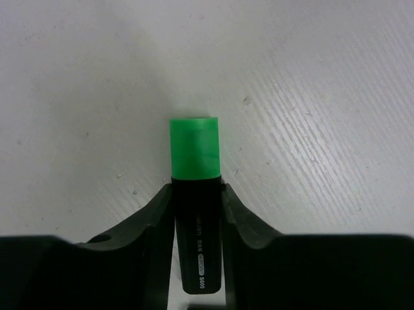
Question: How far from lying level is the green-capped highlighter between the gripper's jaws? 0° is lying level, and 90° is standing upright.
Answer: 7 degrees

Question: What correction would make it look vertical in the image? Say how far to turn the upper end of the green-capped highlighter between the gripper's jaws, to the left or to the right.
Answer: turn it right by 3 degrees

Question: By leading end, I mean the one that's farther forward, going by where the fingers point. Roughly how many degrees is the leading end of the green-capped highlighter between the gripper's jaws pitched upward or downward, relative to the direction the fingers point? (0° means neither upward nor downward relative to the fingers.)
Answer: up by 42 degrees

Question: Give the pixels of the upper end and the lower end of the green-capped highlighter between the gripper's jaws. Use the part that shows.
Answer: x=192, y=118 and x=202, y=294

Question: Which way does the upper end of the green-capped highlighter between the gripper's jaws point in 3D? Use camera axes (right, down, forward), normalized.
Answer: (-0.05, -1.00, -0.03)

